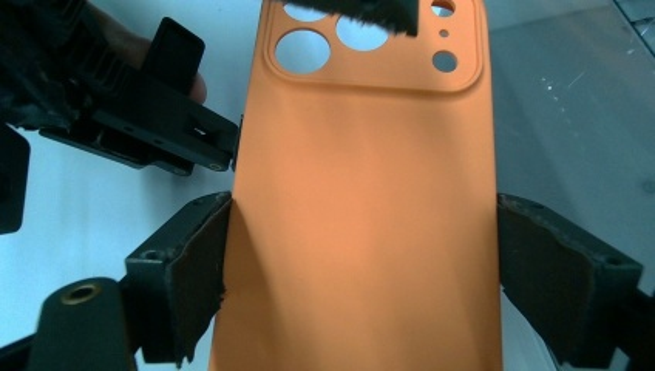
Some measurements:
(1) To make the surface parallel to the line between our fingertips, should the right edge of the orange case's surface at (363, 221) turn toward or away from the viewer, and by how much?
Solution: Turn it away from the viewer by 2 degrees.
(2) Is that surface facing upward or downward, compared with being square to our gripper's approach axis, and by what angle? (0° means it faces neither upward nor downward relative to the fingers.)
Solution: Upward by 28 degrees.
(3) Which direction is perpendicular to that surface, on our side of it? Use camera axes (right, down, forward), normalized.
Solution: x=-0.02, y=-0.17, z=-0.99
